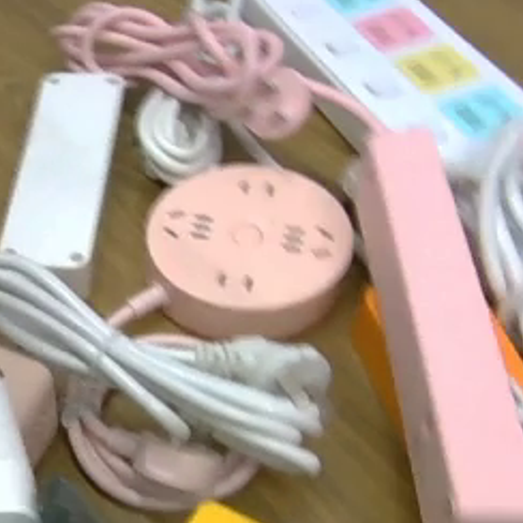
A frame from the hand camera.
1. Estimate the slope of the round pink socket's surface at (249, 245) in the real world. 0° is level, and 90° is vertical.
1 degree.
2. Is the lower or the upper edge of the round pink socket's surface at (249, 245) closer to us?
Lower.
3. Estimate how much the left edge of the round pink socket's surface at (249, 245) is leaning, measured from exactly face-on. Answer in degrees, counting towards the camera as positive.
7
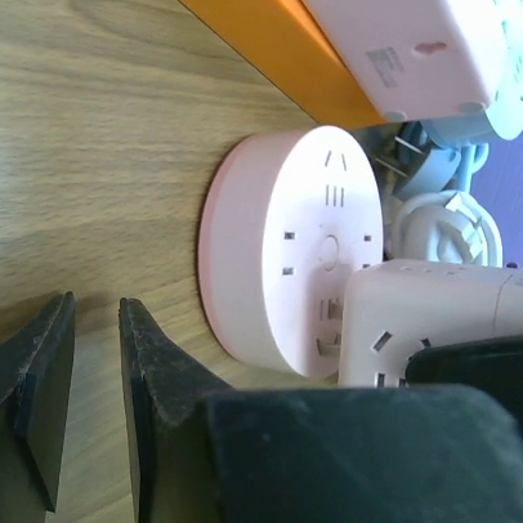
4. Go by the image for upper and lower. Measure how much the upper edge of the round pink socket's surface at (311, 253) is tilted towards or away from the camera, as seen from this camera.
4 degrees towards.
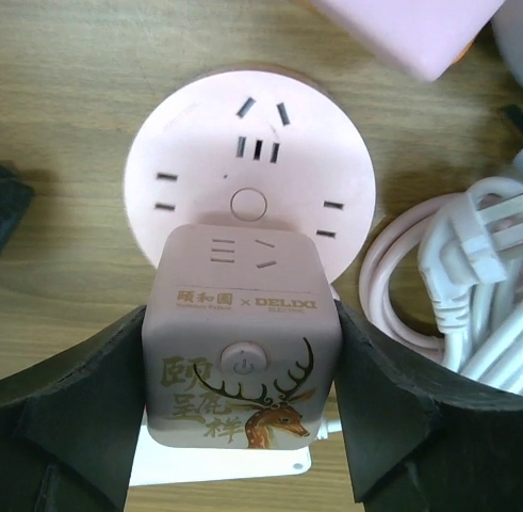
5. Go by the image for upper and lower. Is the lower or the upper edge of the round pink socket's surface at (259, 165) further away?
Lower.
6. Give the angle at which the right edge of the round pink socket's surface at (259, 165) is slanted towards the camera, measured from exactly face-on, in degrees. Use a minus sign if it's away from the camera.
2
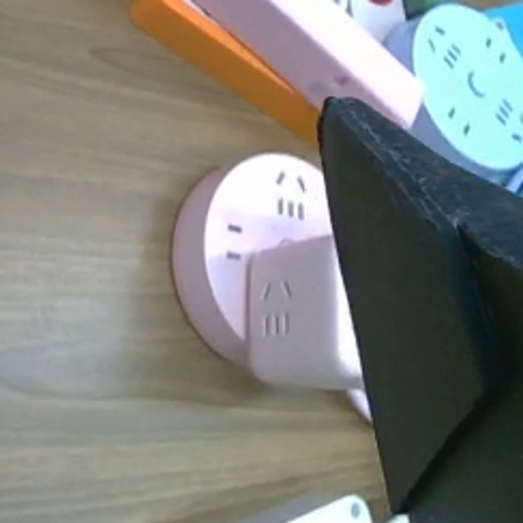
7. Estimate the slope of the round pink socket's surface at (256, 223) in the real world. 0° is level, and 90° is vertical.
1 degree.
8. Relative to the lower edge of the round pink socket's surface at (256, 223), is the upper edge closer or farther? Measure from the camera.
Farther.
